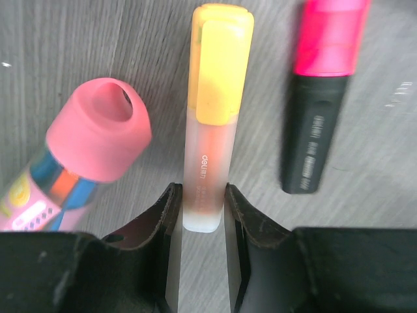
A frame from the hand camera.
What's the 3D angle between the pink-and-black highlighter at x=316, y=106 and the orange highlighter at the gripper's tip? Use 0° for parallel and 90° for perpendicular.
5°
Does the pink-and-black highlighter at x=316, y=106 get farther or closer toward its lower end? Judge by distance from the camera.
Farther
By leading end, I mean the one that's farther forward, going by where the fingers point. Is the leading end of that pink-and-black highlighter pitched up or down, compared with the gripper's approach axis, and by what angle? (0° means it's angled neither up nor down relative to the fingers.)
Up by 71°
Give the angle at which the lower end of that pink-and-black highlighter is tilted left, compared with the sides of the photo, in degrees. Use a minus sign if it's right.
13
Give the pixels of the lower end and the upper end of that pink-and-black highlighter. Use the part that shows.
x=295, y=194 and x=340, y=0
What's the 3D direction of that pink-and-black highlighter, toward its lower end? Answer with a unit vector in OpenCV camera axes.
[0.00, 0.85, 0.52]
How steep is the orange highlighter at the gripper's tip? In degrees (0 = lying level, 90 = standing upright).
3°
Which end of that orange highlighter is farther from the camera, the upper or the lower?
Lower
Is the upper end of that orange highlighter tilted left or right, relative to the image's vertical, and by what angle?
Right by 6°
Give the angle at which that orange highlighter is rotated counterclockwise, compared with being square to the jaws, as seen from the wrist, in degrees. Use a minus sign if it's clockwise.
-5
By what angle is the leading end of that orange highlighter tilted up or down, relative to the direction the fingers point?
Up by 72°
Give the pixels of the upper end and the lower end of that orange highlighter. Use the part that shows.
x=224, y=4 and x=201, y=232
